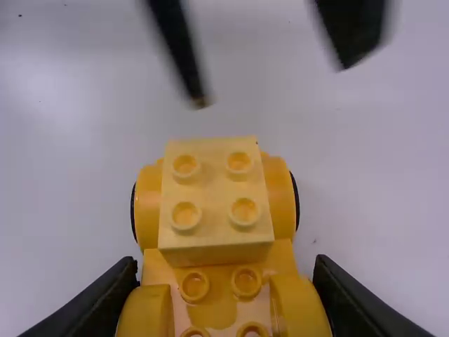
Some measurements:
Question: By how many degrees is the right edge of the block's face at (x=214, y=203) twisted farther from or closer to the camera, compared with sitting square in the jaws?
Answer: 0 degrees

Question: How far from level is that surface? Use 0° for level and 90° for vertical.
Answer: 9 degrees

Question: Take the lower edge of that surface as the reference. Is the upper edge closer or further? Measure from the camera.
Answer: further

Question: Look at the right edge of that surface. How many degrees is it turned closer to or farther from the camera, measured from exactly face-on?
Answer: 3 degrees closer

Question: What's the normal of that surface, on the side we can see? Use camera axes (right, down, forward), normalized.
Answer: (-0.02, -0.46, -0.89)

